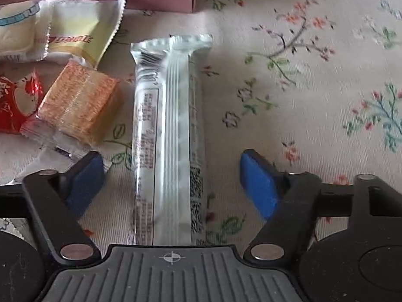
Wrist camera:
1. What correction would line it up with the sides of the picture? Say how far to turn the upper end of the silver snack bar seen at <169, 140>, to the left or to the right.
Turn it right by 1 deg
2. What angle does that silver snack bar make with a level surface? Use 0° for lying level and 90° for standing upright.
2 deg
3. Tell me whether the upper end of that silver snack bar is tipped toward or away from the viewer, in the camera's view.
Away
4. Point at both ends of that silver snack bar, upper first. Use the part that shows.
<168, 34> and <171, 245>
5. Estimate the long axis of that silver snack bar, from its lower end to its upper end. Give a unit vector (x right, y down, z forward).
[-0.06, -0.91, 0.42]
